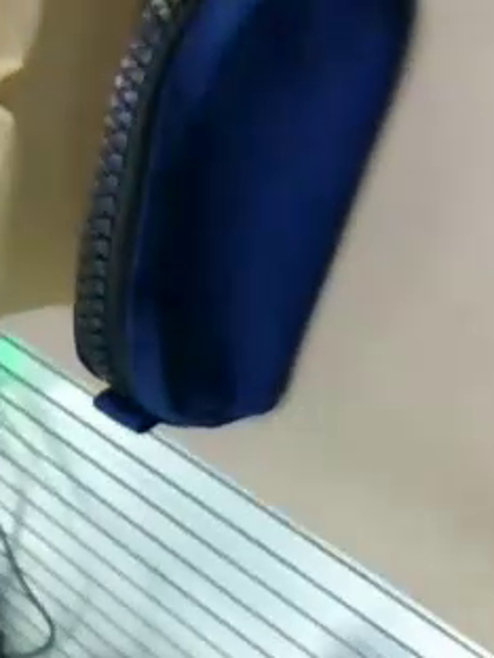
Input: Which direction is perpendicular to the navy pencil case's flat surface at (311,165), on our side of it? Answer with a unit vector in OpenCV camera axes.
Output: (0.48, 0.51, -0.71)
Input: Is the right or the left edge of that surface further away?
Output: The right edge.
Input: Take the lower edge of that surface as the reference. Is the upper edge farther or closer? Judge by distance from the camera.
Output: Closer.
